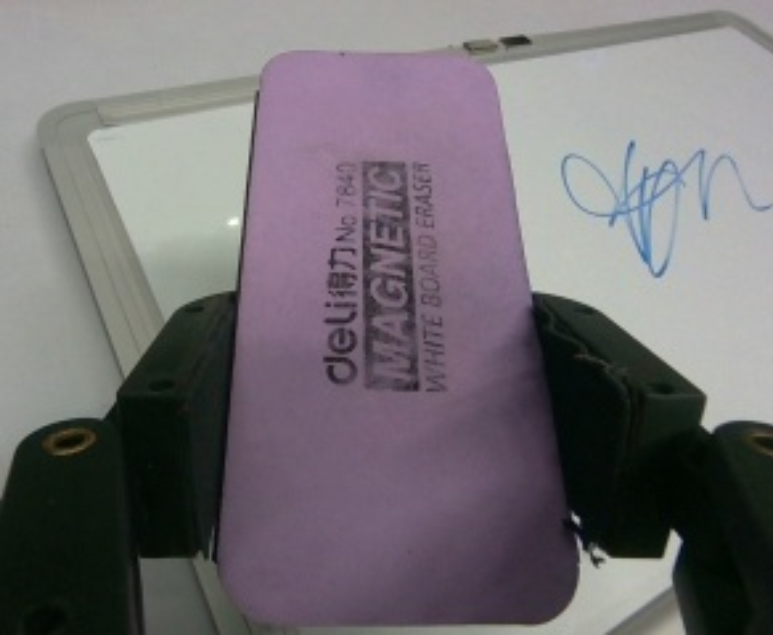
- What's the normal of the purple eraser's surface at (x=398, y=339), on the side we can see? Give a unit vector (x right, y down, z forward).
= x=0.13, y=-0.41, z=-0.90
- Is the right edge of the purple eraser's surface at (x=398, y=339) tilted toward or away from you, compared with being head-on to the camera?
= Away
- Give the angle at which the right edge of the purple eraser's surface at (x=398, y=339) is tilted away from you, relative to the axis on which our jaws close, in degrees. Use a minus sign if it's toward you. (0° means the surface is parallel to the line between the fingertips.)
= 2
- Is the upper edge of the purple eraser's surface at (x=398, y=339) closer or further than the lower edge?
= Further
